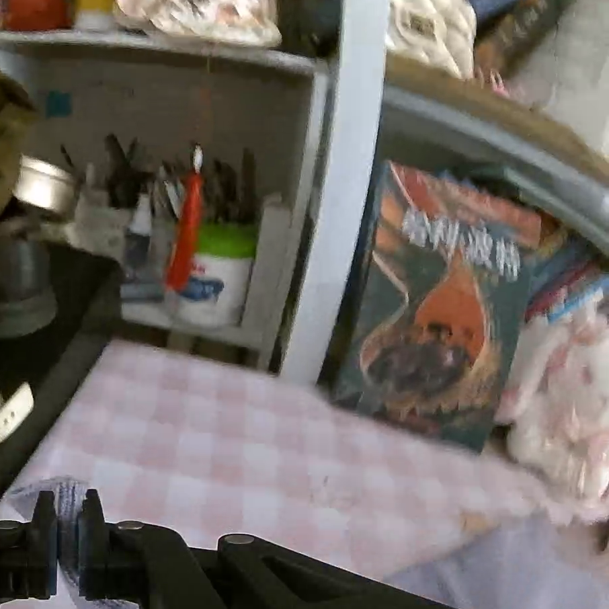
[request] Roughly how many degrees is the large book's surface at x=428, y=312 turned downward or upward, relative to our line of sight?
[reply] downward by 3 degrees
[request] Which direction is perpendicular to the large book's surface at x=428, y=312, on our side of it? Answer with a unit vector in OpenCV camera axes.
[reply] [-0.08, 0.04, -1.00]
